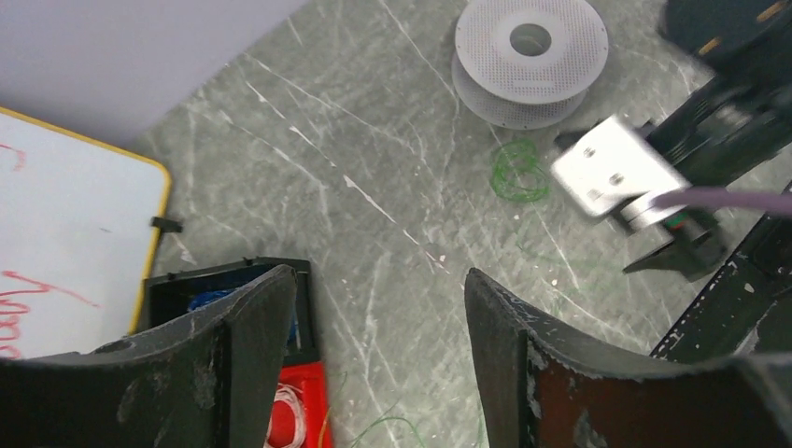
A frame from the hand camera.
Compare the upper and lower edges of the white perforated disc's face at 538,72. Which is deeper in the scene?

Upper

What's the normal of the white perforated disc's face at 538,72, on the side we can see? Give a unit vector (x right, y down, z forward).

(-0.05, -0.30, -0.95)

